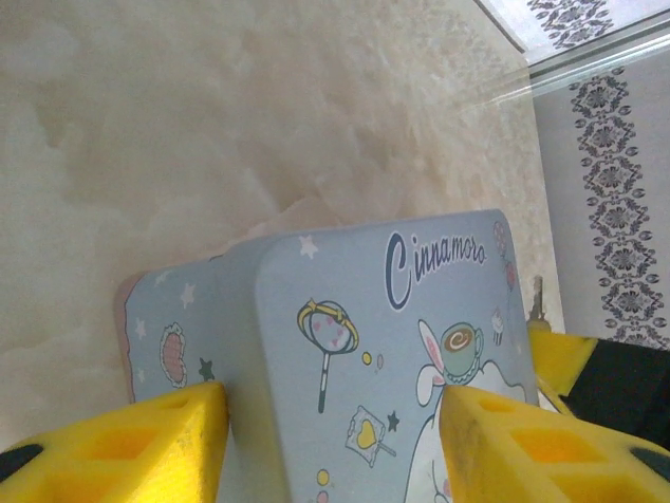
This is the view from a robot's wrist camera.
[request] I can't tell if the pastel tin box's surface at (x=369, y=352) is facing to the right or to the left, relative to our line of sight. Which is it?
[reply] to the right
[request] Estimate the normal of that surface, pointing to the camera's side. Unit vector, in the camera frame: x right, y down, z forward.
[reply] x=0.77, y=-0.10, z=-0.62
